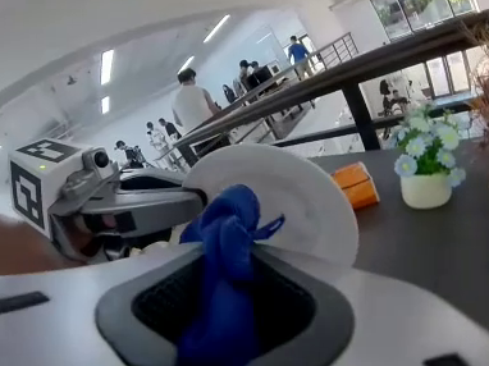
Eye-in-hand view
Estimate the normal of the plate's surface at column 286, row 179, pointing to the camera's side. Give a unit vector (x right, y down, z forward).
[-0.36, 0.39, -0.85]
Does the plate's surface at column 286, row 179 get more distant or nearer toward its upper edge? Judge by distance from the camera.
Nearer.
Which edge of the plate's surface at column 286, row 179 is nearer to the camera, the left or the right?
The right edge.
